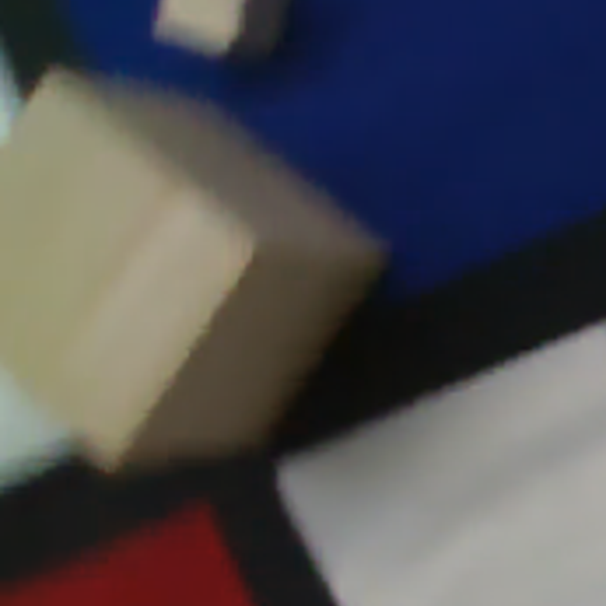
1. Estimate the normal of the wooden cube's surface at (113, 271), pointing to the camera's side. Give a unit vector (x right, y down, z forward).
x=-0.50, y=0.01, z=-0.87
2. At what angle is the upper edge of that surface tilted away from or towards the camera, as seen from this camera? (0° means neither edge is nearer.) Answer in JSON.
{"direction": "none", "degrees": 0}
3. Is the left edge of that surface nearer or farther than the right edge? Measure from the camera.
Farther
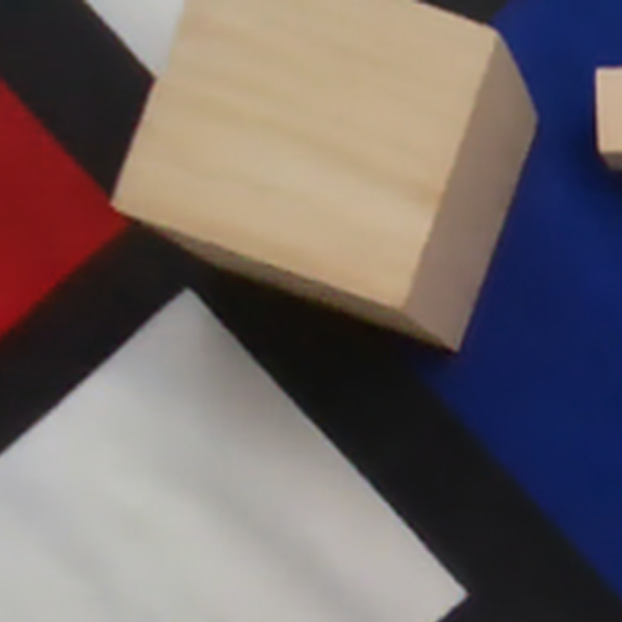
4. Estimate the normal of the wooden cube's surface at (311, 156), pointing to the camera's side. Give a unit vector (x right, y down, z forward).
x=-0.27, y=-0.17, z=-0.95
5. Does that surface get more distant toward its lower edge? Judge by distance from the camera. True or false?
False
